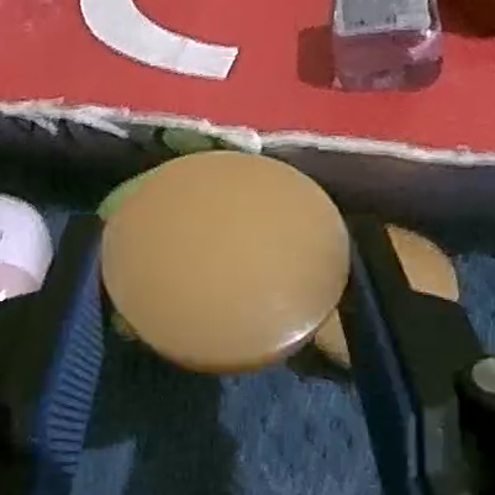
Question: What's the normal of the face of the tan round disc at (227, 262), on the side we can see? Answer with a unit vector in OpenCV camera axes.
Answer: x=-0.07, y=-0.44, z=-0.89

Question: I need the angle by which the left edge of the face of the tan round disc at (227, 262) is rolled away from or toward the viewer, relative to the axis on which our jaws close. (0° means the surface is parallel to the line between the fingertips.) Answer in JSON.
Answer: {"direction": "away", "degrees": 6}

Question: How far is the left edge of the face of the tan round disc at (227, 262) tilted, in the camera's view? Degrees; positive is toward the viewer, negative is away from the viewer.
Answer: -6

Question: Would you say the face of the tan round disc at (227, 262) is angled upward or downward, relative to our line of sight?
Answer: Up

